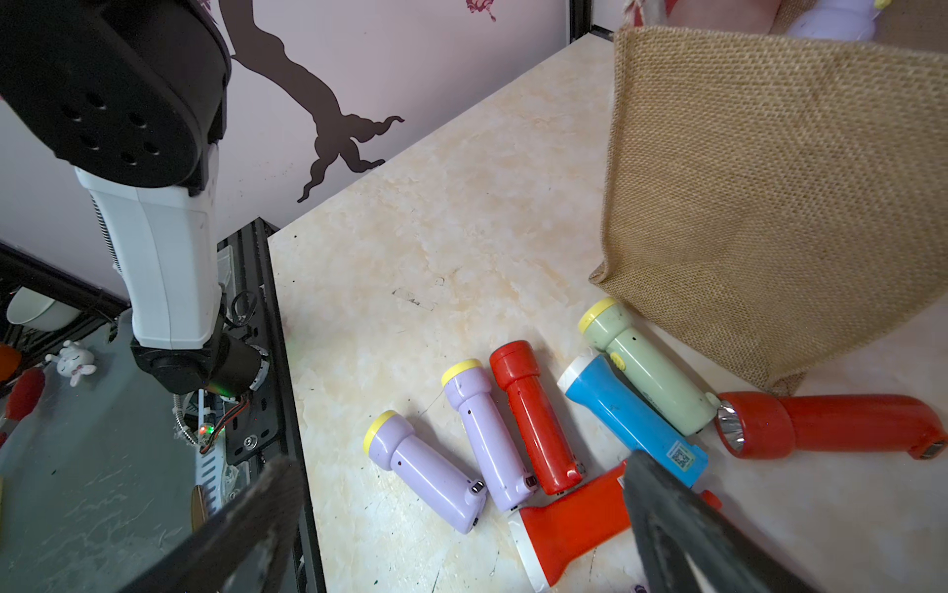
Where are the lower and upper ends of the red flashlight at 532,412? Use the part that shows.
565,490 and 504,345
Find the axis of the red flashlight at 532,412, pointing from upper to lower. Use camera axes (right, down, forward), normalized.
x=0.35, y=0.80, z=-0.49
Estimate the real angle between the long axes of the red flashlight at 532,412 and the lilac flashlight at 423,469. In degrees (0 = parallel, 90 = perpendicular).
36 degrees
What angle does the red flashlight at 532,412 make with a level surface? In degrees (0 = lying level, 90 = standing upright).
4 degrees
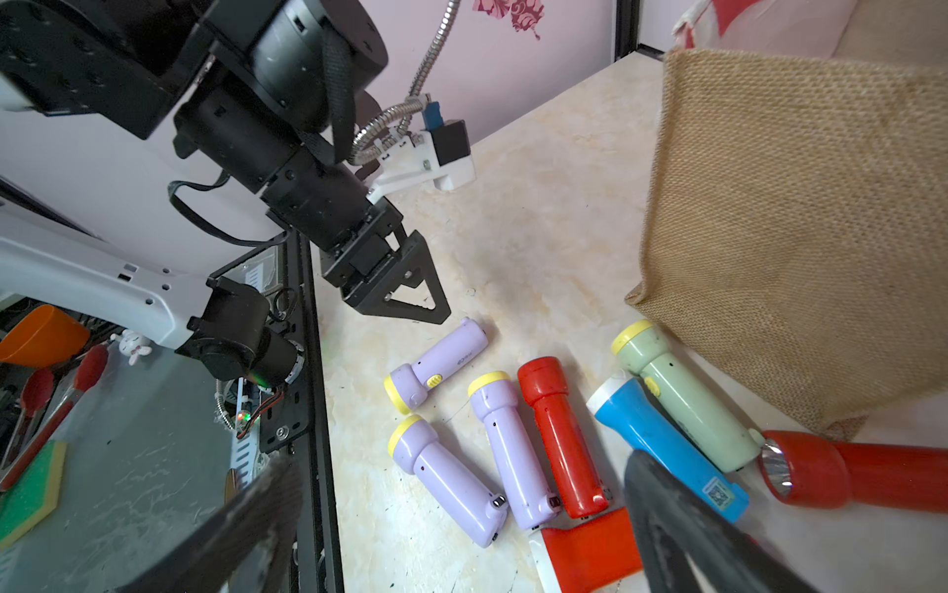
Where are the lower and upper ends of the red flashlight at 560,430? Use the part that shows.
587,516 and 536,359
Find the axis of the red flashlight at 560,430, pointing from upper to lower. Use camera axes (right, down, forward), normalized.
x=0.21, y=0.82, z=-0.54
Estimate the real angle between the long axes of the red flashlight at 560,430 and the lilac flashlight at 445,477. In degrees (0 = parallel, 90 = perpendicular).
39 degrees
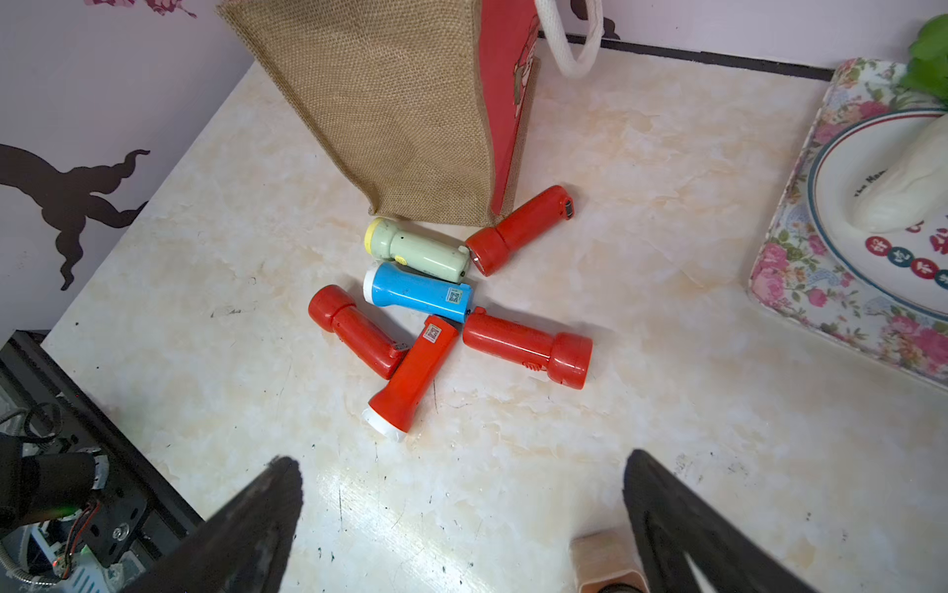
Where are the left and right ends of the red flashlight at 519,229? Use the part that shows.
473,262 and 568,193
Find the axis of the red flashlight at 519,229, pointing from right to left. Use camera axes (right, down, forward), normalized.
x=-0.81, y=0.56, z=-0.14
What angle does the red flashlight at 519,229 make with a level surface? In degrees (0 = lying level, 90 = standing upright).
6 degrees
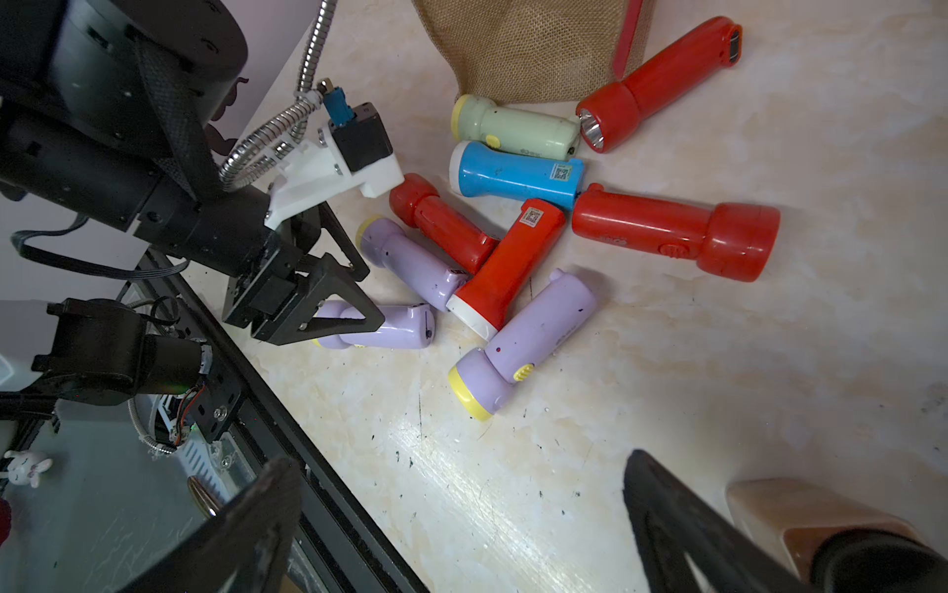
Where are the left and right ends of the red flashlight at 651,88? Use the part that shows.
582,136 and 741,25
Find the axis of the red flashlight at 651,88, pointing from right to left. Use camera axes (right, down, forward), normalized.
x=-0.85, y=0.53, z=0.08
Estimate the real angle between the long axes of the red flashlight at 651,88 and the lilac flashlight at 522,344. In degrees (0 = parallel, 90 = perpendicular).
13 degrees
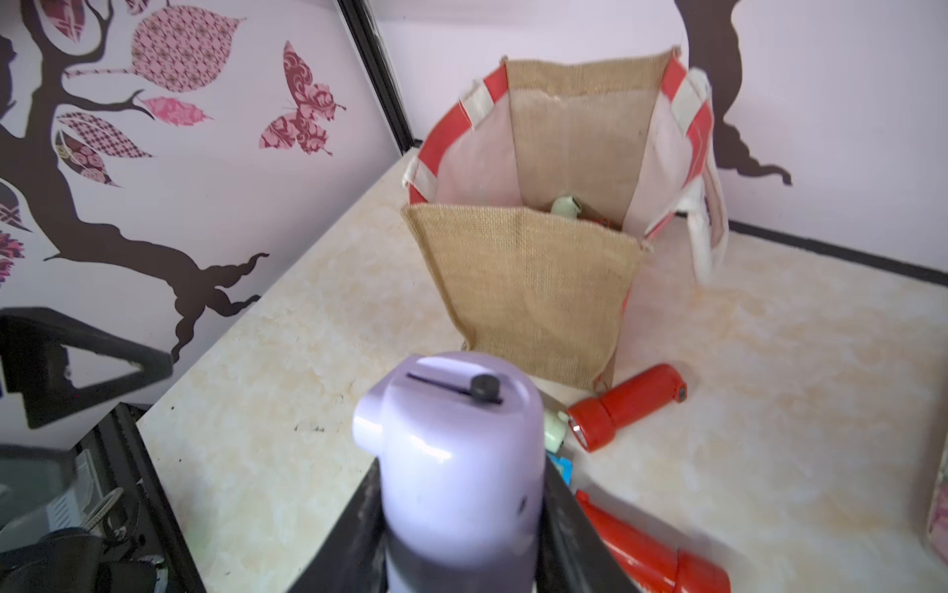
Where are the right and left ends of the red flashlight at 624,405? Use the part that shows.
679,374 and 573,433
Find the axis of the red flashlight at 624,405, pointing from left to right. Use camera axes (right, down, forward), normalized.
x=0.91, y=-0.40, z=0.15
